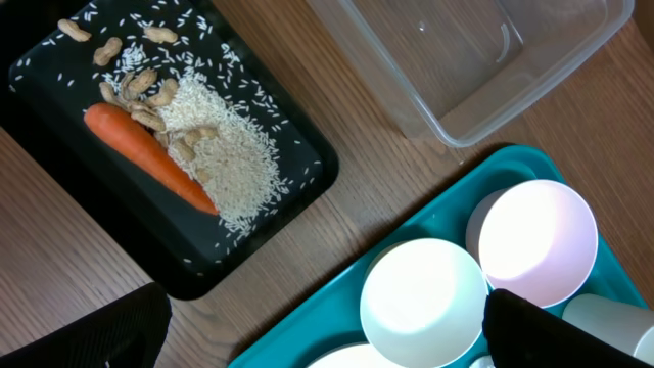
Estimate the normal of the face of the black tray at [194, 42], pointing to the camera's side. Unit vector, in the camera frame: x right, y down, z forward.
[0.11, 0.06, -0.99]
